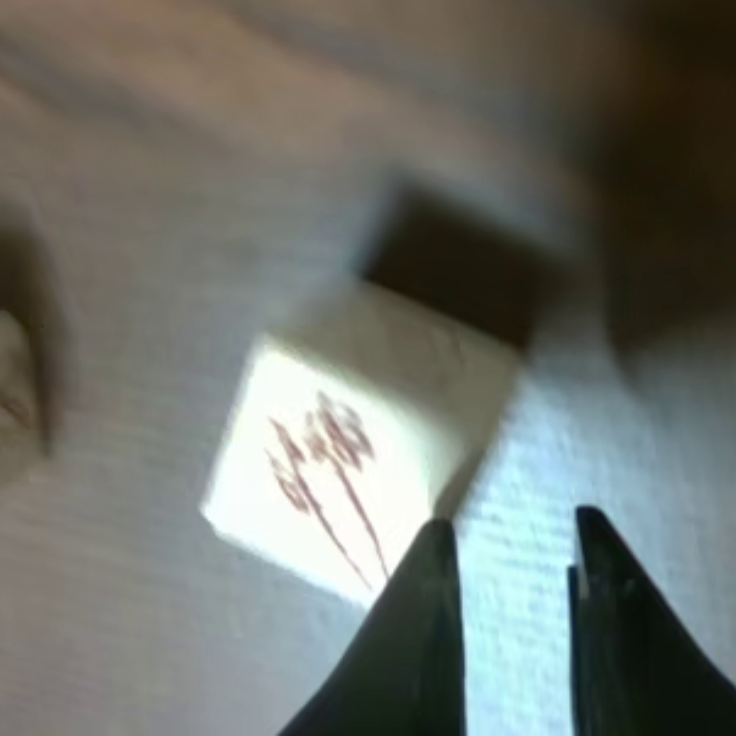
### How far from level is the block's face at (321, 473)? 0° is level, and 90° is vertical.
4°

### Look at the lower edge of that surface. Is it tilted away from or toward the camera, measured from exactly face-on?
Away

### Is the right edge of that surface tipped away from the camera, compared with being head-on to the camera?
No

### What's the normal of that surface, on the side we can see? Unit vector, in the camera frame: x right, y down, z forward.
[-0.37, 0.31, -0.88]

